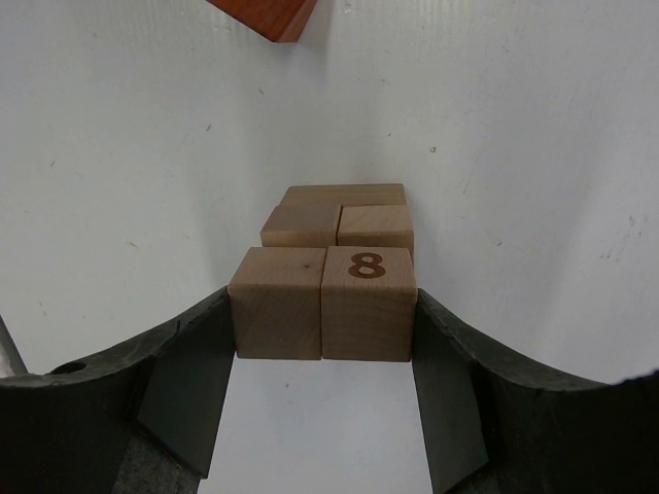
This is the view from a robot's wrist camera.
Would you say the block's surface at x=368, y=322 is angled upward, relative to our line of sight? No
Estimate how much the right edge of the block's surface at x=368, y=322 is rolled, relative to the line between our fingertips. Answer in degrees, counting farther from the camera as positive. -3
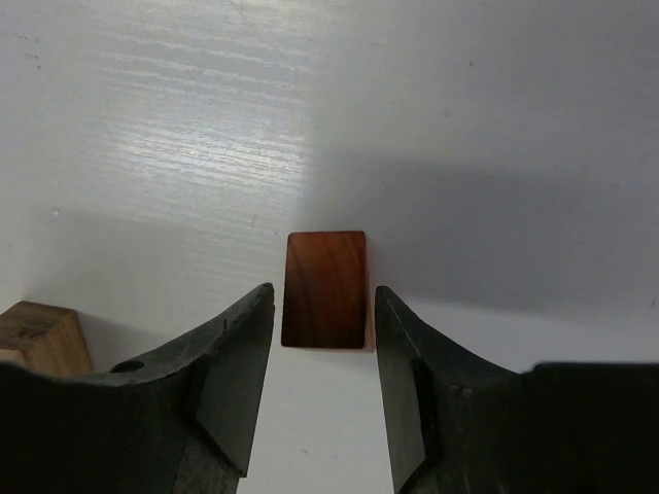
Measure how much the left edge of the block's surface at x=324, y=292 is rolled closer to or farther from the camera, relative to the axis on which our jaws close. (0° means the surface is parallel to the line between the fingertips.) 5 degrees farther
